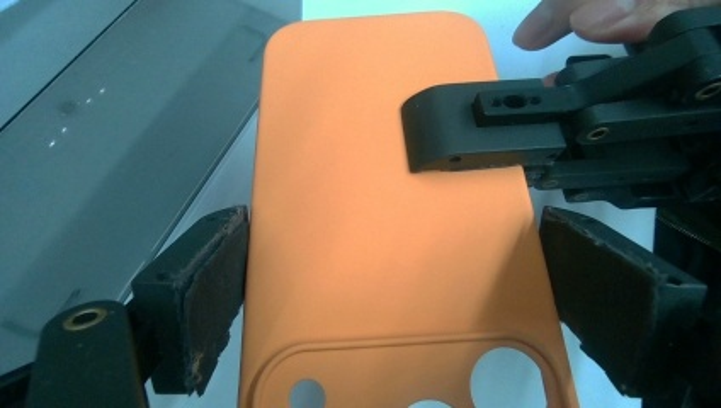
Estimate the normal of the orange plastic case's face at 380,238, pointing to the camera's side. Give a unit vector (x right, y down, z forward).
x=0.00, y=-0.39, z=-0.92

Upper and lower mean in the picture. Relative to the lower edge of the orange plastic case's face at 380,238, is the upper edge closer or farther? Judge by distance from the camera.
Farther.

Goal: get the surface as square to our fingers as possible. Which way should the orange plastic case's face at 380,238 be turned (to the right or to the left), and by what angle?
0°.

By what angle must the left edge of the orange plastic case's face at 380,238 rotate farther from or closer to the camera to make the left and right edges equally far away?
Turn it farther from the camera by 3°.

